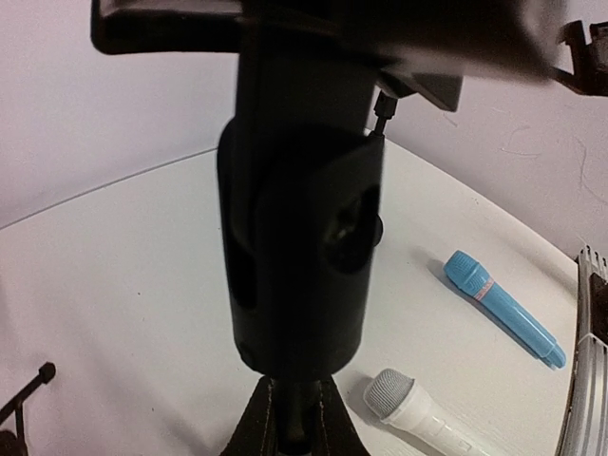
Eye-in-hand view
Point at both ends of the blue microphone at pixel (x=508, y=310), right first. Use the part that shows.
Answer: (x=565, y=364) and (x=449, y=259)
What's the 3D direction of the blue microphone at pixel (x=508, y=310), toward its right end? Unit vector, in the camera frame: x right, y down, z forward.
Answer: (0.67, 0.61, -0.42)
